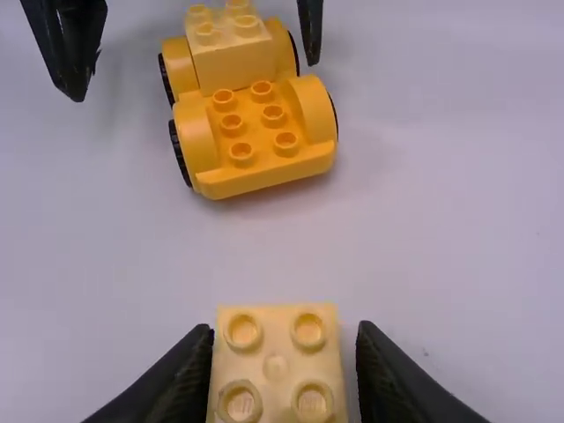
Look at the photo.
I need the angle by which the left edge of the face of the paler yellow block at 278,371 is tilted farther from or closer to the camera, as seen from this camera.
farther from the camera by 2°
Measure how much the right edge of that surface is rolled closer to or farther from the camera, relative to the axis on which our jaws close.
0°
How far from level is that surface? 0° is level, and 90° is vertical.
1°
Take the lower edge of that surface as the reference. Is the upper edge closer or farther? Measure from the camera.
farther
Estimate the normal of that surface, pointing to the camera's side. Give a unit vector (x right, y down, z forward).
x=-0.03, y=-0.58, z=-0.82
